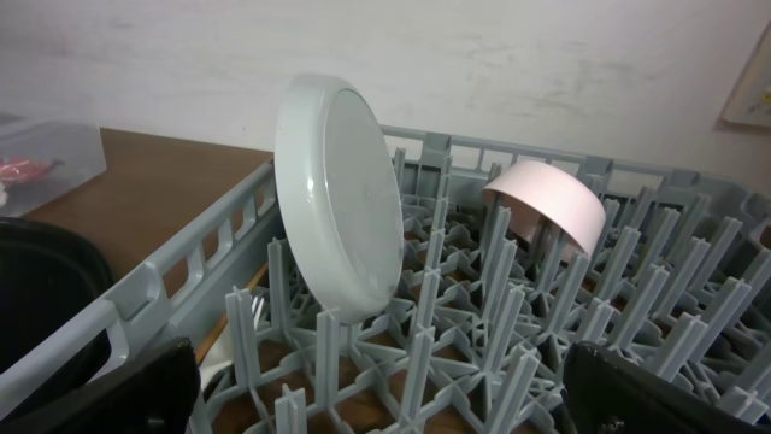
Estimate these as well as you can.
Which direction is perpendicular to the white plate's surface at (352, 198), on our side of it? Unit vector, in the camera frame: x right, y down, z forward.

[0.95, -0.12, -0.30]

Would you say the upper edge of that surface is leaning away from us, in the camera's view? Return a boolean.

True

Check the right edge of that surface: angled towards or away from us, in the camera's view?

Away.

